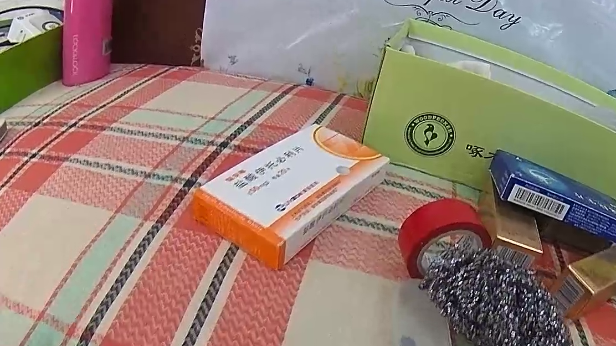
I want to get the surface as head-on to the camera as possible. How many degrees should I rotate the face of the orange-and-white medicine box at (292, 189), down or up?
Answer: Turn it 53 degrees down.
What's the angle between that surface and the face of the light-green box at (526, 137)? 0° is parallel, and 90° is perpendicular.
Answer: 88 degrees.
